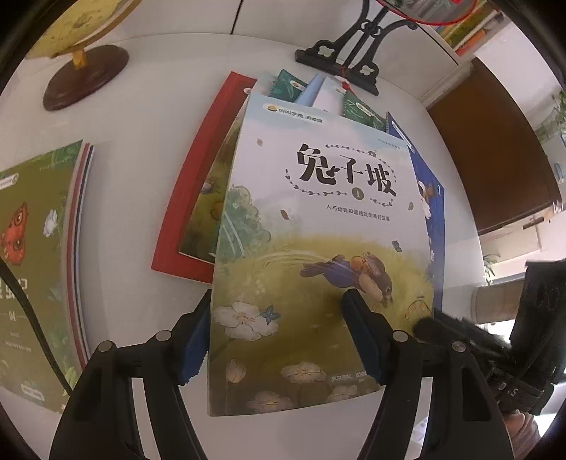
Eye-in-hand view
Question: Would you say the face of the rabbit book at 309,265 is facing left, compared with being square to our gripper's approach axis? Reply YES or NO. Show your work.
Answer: Normal (right, down, forward): (0.28, -0.34, -0.90)
Fingers: (-0.02, -0.24, 0.97)
Result: NO

